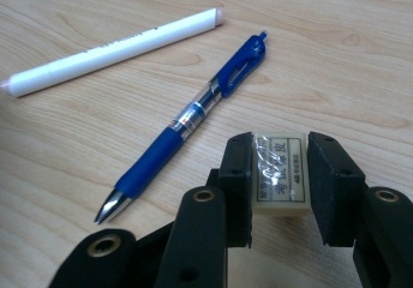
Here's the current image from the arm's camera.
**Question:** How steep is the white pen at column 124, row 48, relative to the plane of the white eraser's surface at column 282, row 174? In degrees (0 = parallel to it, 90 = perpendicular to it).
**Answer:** 3°

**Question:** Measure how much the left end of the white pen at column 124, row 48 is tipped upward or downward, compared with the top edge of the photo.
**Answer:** 19° downward

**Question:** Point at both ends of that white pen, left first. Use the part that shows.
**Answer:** column 2, row 90 and column 222, row 15

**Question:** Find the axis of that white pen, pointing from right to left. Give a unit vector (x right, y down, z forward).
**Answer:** [-0.91, 0.41, -0.05]

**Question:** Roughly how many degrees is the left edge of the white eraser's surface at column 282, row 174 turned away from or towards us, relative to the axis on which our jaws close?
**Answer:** 0°

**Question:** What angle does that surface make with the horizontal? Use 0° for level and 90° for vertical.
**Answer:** 3°

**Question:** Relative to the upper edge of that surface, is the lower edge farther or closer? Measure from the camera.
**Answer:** closer

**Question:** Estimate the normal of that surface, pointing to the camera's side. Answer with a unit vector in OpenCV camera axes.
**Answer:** [-0.15, -0.53, -0.83]

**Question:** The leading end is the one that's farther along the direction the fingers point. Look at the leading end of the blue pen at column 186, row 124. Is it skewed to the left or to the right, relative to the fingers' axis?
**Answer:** to the right

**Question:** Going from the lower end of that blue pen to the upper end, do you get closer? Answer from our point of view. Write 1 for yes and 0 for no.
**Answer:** 0

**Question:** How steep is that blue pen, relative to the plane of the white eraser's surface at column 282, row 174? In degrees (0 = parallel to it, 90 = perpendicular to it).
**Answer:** 2°

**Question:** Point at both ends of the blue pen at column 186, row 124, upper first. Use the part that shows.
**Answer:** column 267, row 35 and column 96, row 223

